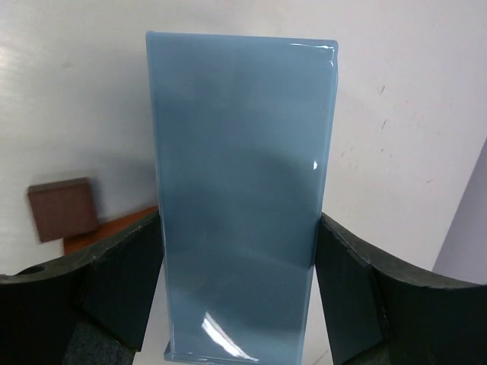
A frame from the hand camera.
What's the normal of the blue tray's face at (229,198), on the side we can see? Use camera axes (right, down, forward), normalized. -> x=-0.02, y=0.31, z=-0.95
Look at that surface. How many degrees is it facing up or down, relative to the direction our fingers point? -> 32 degrees up
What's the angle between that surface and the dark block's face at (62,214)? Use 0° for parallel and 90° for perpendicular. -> 28 degrees
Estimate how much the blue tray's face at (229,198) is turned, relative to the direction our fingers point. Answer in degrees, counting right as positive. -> 0
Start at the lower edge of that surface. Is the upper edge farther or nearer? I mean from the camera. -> Nearer
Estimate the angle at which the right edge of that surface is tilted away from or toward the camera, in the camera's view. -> 4 degrees toward
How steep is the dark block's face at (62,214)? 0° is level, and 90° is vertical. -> 6 degrees
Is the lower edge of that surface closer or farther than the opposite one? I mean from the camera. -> Farther
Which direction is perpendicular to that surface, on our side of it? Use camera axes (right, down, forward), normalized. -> x=0.45, y=0.22, z=-0.87
